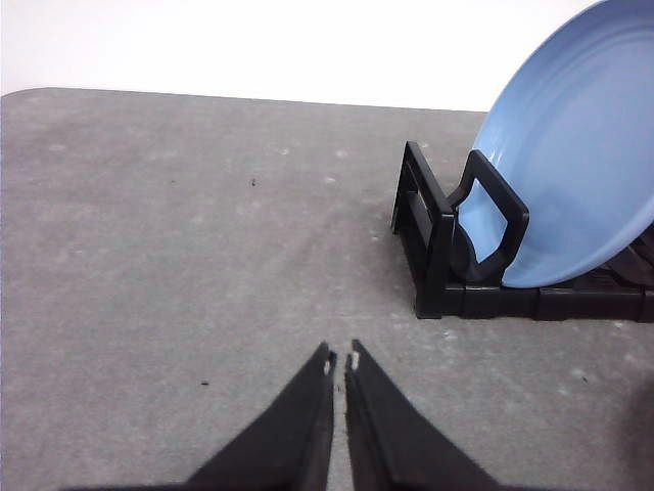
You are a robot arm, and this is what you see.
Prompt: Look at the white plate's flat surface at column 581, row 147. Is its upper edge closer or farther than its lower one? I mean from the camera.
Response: farther

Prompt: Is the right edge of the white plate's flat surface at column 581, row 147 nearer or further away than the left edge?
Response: nearer

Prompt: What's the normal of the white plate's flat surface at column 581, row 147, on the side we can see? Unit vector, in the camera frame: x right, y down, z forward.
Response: x=-0.93, y=-0.30, z=-0.22

